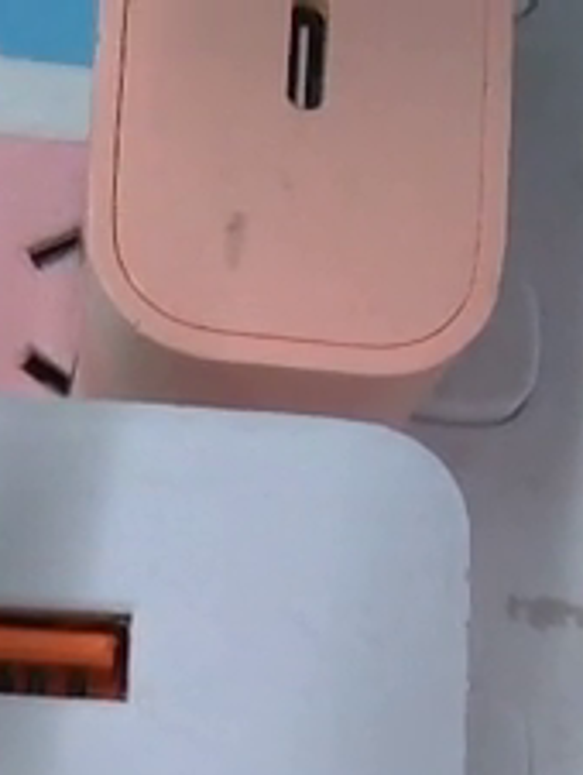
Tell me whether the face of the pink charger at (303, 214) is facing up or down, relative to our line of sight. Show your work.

Normal (right, down, forward): x=0.19, y=-0.36, z=-0.91
Result: Up.

